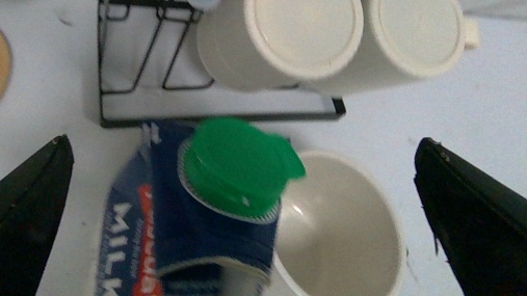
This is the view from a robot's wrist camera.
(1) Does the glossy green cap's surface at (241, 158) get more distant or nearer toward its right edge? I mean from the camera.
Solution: more distant
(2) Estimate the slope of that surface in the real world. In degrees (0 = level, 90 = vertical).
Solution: 17°
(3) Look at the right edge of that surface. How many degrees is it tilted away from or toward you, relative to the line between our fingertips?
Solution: away by 17°
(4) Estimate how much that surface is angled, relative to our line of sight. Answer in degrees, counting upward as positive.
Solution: 40
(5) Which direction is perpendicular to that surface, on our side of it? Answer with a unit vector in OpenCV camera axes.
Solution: x=0.41, y=-0.61, z=-0.68
